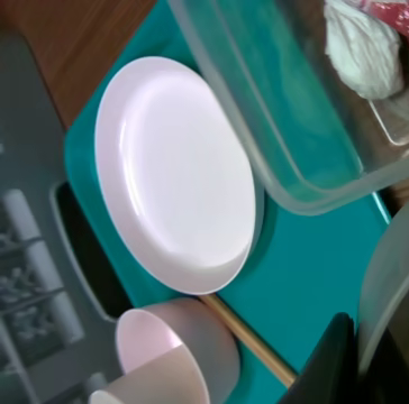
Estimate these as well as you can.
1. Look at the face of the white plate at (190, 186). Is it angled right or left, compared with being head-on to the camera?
left
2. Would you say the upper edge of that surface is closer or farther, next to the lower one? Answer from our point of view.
closer
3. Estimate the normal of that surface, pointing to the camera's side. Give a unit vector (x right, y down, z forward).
x=-0.73, y=0.22, z=-0.65
